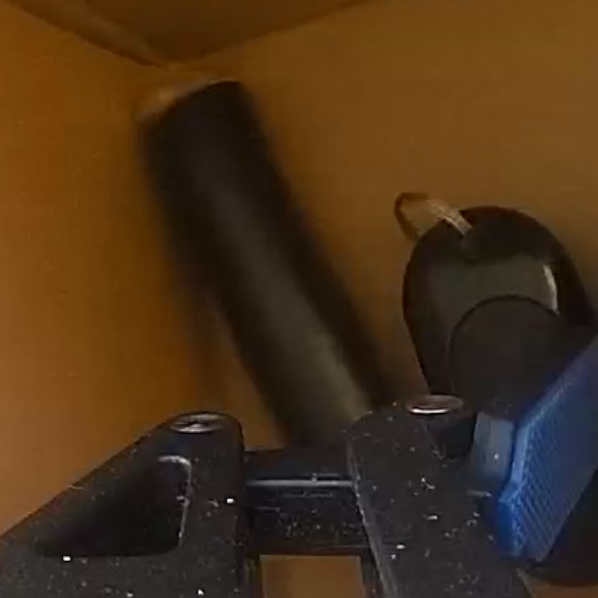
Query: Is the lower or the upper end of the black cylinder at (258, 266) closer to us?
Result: lower
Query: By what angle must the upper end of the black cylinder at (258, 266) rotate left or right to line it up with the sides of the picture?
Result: turn it right by 27°
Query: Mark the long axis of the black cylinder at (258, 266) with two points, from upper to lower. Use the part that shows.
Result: (177, 91) and (350, 435)
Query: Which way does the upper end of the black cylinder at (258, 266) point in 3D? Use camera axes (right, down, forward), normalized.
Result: (-0.47, -0.87, 0.17)
